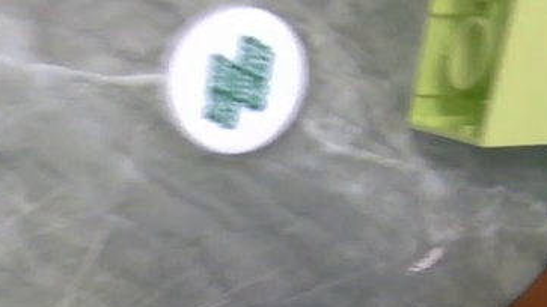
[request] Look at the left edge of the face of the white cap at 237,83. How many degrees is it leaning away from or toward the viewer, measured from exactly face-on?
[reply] toward by 8°
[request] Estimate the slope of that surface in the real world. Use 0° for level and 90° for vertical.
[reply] 5°
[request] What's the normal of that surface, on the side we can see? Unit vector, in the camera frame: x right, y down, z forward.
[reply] [0.19, 0.12, -0.97]
